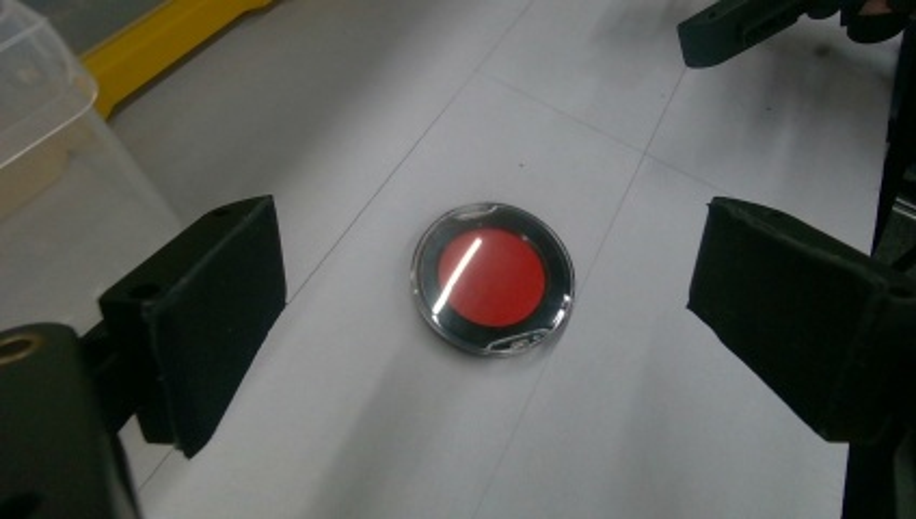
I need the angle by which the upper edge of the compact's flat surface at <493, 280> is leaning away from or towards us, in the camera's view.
Away by 24 degrees
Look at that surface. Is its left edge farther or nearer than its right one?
Nearer
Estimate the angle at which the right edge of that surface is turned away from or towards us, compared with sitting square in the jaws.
Away by 6 degrees
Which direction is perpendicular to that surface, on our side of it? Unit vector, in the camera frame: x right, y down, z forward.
(0.10, -0.44, -0.89)
